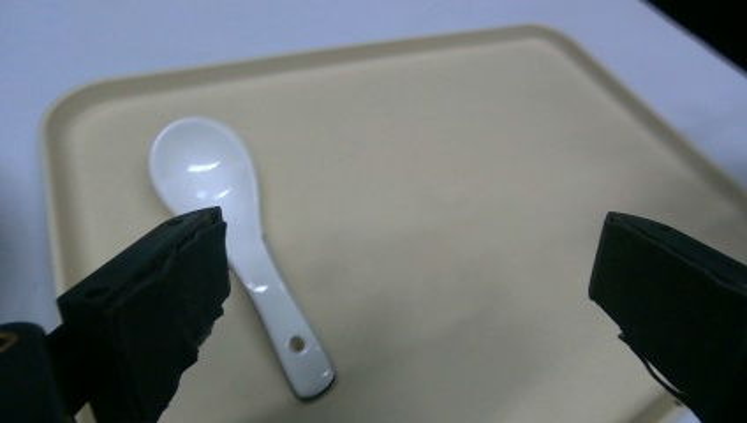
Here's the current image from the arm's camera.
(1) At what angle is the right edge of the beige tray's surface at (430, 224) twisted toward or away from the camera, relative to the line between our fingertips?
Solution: 11 degrees away from the camera
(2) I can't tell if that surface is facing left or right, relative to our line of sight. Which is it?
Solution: Right
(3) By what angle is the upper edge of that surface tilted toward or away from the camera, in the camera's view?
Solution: 33 degrees away from the camera
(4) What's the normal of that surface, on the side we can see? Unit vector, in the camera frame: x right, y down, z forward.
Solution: [0.19, -0.55, -0.81]
